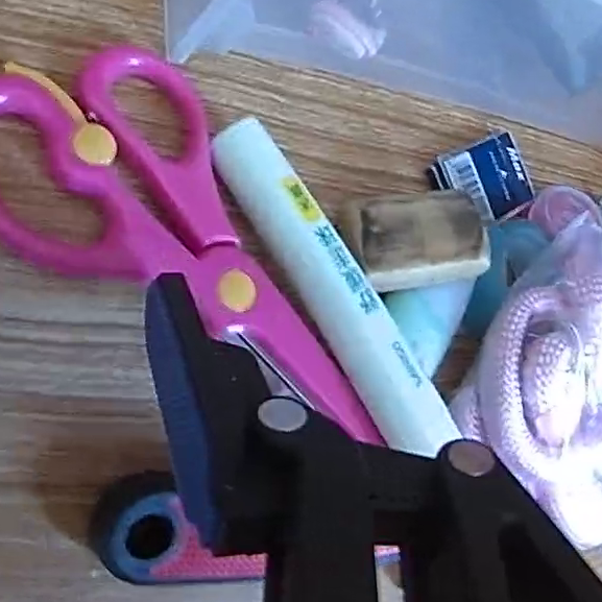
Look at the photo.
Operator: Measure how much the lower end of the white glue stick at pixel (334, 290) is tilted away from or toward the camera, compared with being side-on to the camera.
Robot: away by 6 deg
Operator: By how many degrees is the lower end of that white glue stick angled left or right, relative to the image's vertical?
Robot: right by 32 deg
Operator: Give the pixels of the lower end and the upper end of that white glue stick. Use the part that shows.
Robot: (431, 456) and (226, 127)
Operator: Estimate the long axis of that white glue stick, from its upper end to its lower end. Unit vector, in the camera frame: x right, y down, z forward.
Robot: (0.54, 0.84, 0.08)
